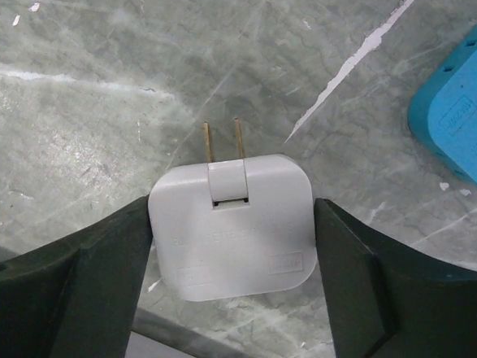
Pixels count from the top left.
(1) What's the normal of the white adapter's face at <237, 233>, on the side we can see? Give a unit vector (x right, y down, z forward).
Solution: x=-0.02, y=0.30, z=-0.95
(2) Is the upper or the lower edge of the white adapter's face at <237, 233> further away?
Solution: Lower.
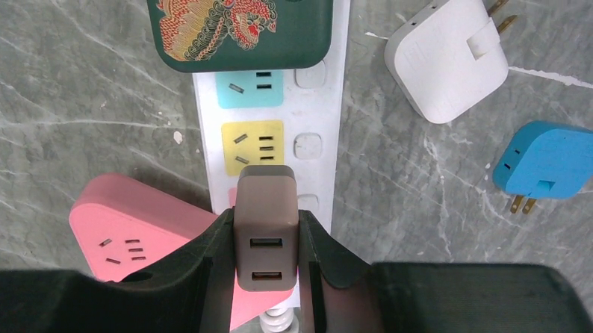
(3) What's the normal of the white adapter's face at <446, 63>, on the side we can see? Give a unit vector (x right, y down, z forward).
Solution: x=0.15, y=0.46, z=-0.88
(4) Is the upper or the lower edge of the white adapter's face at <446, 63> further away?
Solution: Lower.
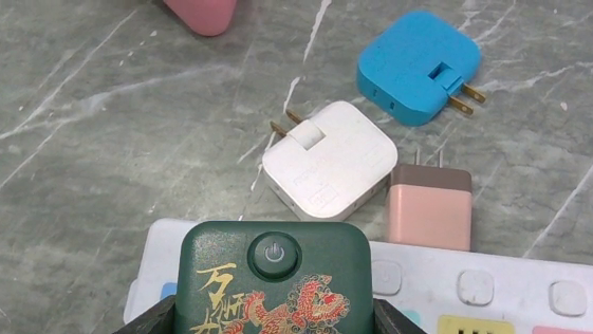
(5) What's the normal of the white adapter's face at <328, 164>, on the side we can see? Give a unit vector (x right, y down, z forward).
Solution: x=-0.04, y=-0.51, z=-0.86
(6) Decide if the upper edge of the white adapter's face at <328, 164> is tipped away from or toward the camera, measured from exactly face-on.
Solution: Away.
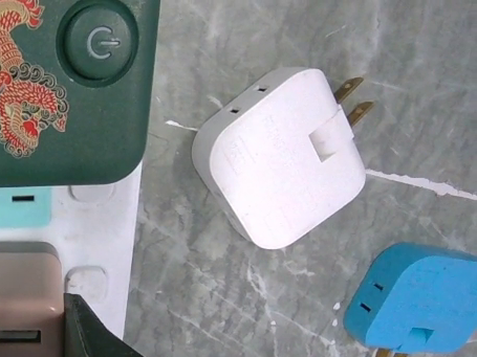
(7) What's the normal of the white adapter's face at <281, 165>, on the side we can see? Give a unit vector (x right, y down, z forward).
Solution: x=0.51, y=0.26, z=-0.82
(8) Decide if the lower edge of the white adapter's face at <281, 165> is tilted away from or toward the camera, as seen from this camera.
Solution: Away.
